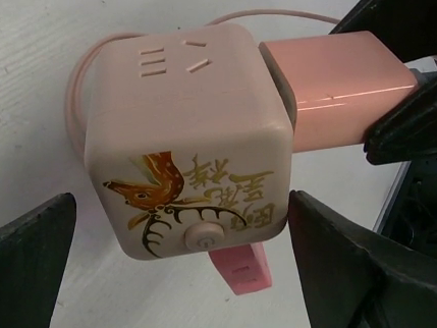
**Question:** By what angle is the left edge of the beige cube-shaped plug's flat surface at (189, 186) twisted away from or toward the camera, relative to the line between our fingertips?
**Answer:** 7° toward

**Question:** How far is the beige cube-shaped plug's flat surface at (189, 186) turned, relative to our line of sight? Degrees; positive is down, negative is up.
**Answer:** 47

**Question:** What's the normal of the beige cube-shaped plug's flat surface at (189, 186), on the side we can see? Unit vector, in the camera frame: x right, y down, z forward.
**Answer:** [0.16, 0.69, -0.71]

